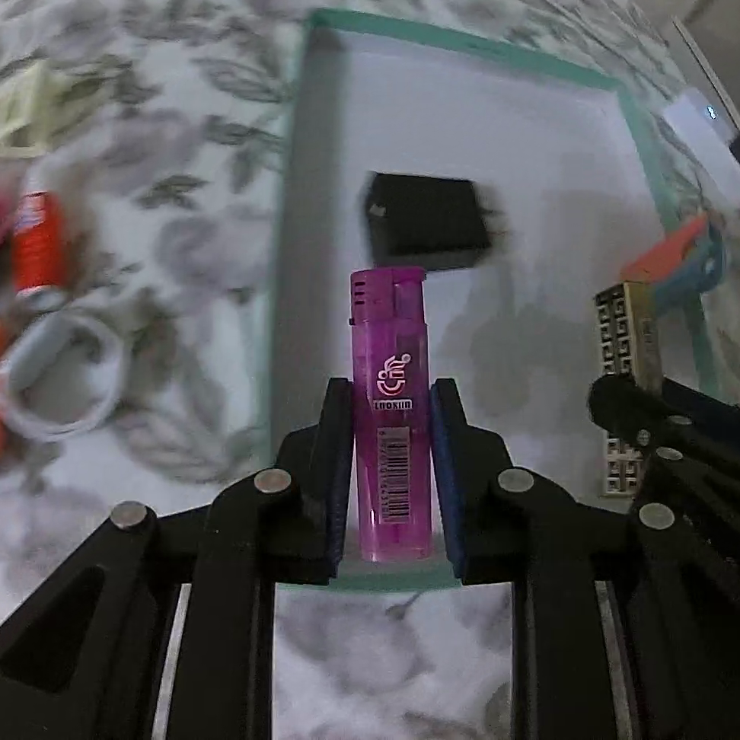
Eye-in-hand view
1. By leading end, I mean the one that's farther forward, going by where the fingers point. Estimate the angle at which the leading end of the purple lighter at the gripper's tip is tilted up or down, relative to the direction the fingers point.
Up by 65°.
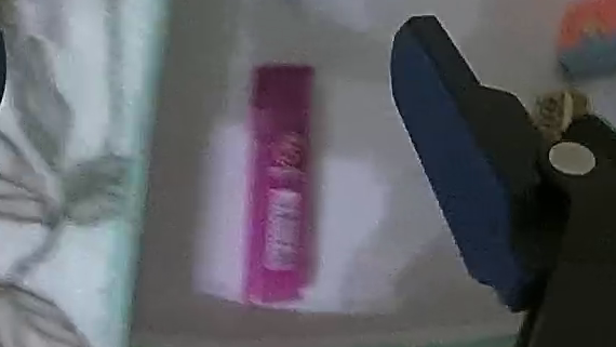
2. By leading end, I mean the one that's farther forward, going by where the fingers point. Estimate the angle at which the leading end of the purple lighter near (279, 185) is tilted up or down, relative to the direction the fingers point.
Up by 49°.
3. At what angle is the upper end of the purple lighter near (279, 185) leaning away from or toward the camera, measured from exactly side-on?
Toward by 3°.
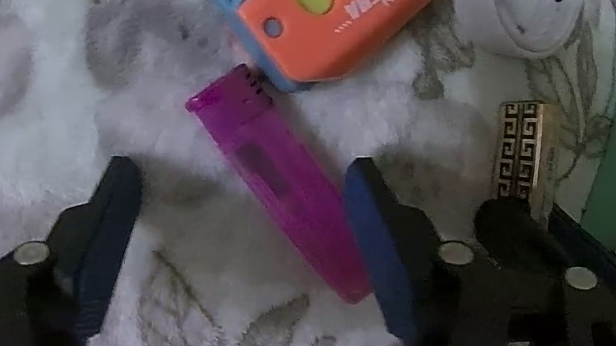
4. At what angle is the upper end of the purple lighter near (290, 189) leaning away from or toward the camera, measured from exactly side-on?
Toward by 18°.
